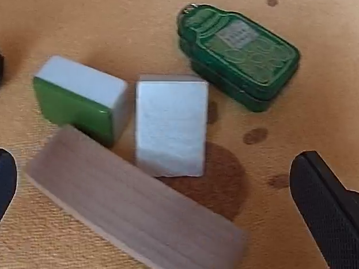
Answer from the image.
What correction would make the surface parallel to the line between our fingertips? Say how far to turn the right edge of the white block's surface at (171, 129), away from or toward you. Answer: turn it 1° toward me
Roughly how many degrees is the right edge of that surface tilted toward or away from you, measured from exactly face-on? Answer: 5° away from me
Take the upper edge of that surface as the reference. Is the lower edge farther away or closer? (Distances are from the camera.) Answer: farther away
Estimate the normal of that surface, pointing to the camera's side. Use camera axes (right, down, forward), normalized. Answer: [0.11, 0.22, -0.97]
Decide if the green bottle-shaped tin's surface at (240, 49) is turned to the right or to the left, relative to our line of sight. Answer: to the right
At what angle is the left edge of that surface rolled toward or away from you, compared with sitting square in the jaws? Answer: 2° toward me
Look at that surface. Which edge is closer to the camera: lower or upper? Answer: the lower edge
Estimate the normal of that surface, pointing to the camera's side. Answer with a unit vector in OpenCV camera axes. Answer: [0.11, -0.49, -0.86]
